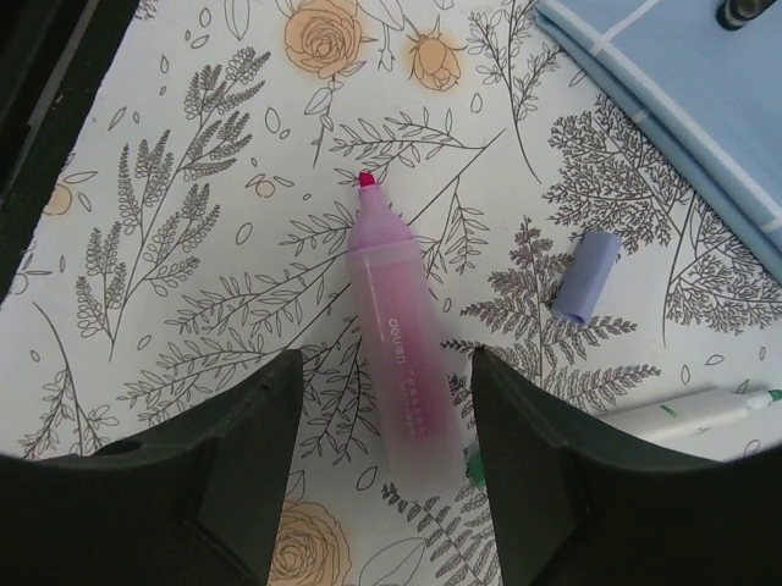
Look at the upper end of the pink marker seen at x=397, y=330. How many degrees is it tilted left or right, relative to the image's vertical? 13° left.
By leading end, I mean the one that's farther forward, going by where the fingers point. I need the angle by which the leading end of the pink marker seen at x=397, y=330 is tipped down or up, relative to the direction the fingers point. 33° up.
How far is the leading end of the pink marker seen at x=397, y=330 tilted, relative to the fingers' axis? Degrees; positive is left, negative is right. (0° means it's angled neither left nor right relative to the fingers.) 15
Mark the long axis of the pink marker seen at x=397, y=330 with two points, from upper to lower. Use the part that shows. x=362, y=172 and x=434, y=495
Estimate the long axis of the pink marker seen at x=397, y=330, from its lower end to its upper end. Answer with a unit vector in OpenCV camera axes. [-0.22, -0.97, 0.13]
